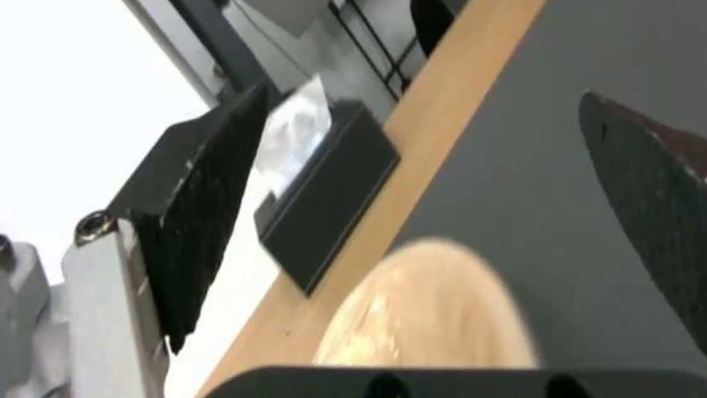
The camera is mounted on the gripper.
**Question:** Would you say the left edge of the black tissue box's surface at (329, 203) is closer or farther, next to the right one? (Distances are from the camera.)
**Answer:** closer

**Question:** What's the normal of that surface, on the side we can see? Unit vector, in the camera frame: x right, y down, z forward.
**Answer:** (0.26, 0.20, -0.95)

